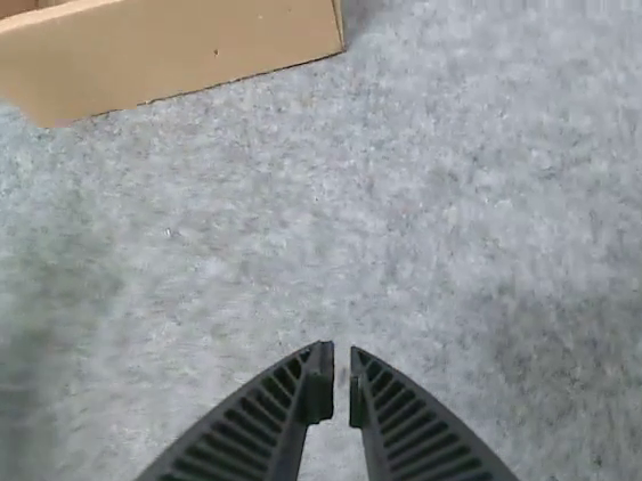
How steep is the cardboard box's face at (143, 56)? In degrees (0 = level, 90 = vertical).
89°

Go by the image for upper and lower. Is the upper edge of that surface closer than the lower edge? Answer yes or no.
yes

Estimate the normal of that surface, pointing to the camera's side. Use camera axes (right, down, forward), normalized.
(0.17, 0.89, -0.42)

